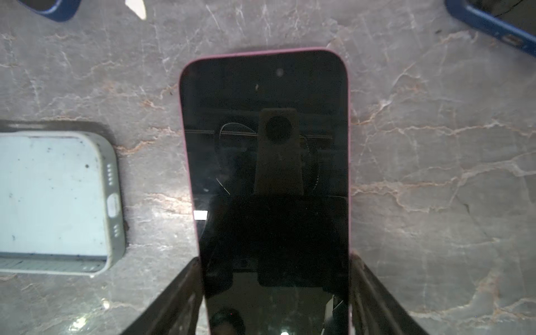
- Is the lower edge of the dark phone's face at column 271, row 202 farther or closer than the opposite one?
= Farther.
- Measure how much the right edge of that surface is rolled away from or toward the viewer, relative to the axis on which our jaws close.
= Toward the viewer by 3°.
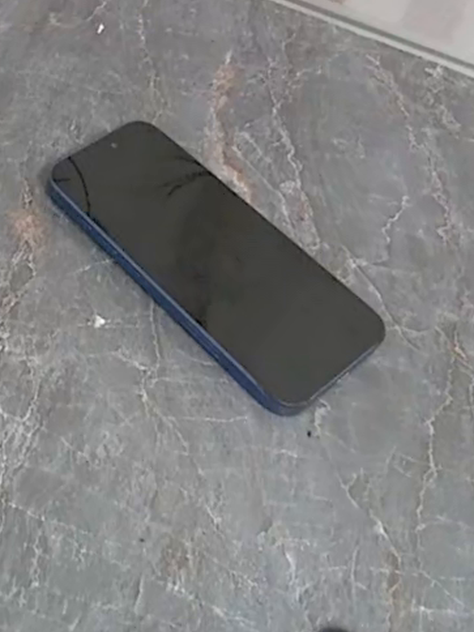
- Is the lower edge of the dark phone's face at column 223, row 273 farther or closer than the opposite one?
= Closer.
